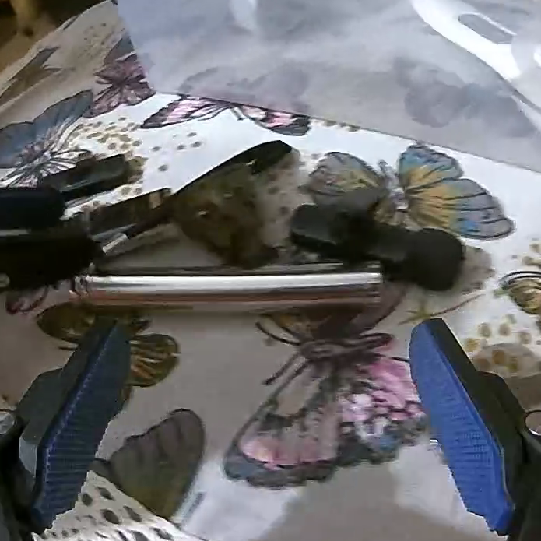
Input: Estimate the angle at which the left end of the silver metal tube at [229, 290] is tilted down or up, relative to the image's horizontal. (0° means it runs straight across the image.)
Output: 1° down
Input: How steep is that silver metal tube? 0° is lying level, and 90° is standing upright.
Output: 2°
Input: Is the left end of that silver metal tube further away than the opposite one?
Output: yes
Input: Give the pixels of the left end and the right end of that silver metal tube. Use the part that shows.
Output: [75, 291] and [383, 284]
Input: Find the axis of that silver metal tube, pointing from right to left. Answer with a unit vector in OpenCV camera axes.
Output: [-0.99, 0.04, 0.16]
